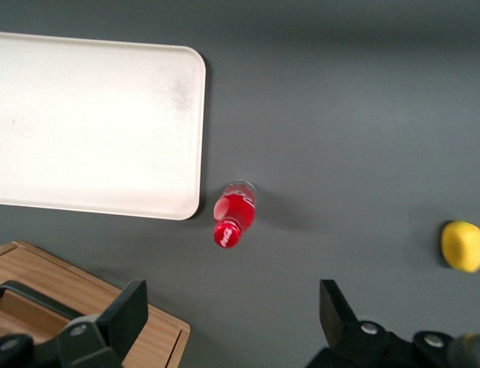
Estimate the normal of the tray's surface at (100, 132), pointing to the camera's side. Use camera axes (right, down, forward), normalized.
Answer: [-0.05, 0.18, -0.98]
